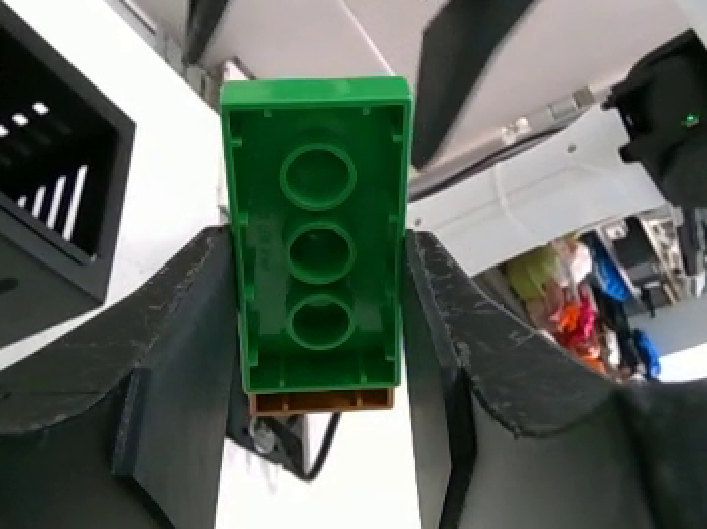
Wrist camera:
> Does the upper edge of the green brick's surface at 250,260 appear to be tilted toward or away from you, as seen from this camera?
Toward.
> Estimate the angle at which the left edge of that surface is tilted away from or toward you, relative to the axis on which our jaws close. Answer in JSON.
{"direction": "toward", "degrees": 3}
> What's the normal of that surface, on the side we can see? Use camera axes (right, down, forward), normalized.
(0.06, 0.61, -0.79)
